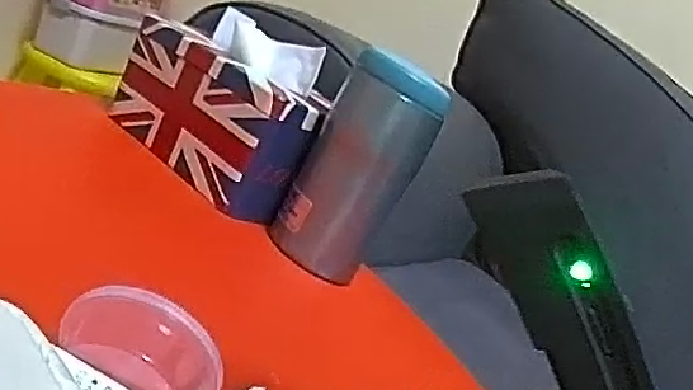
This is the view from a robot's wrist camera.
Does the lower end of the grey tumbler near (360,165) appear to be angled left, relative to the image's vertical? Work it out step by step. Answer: Ends: lower (302,265); upper (413,65)
Result: yes
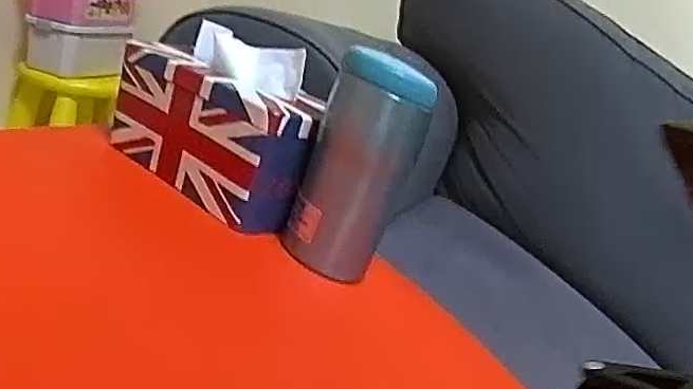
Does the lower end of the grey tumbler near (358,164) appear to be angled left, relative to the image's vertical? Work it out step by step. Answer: Ends: lower (314,270); upper (396,58)
Result: yes
